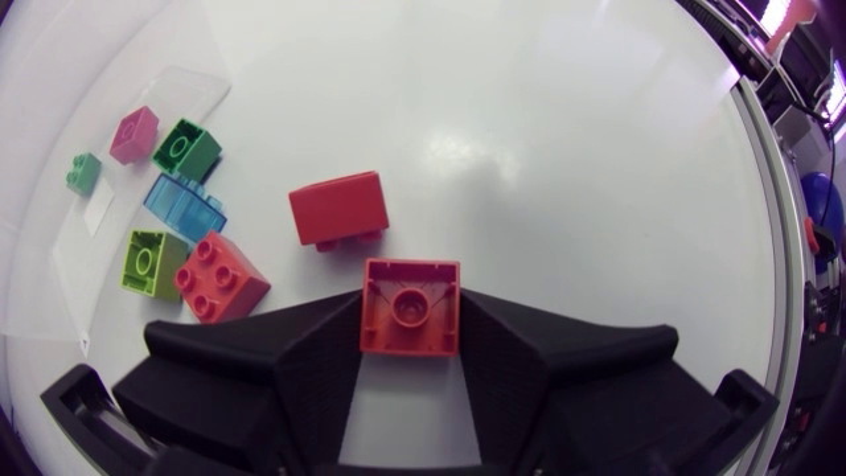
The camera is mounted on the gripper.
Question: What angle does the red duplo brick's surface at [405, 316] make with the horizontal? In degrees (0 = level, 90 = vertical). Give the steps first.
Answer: Normal (right, down, forward): x=0.05, y=-0.27, z=-0.96
Up: x=0.02, y=-0.31, z=-0.95
Result: 3 deg

